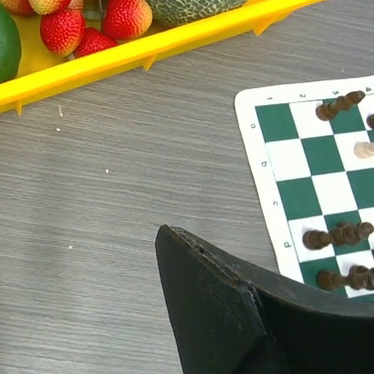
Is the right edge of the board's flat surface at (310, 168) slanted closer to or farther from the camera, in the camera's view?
Farther from the camera

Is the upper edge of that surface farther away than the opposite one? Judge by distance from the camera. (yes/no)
Yes

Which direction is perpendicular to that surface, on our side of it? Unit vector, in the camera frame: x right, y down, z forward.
[0.41, -0.22, -0.88]

